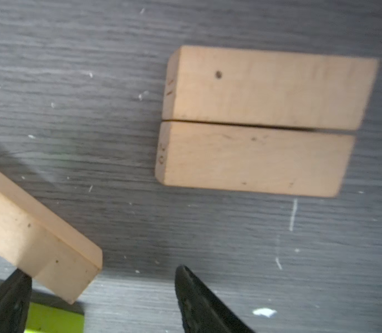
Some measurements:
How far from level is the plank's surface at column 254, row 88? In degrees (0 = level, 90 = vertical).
2 degrees
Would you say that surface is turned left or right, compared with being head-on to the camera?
right
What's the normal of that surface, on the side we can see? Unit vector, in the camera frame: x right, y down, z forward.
x=0.40, y=0.18, z=-0.90
